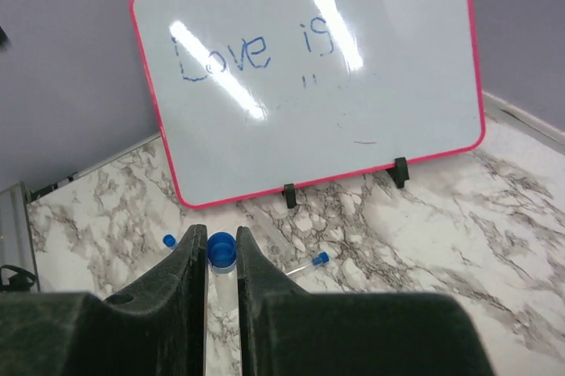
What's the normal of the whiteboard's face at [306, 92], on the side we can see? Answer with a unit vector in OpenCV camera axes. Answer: x=0.07, y=0.18, z=-0.98
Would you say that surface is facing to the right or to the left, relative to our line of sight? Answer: to the right
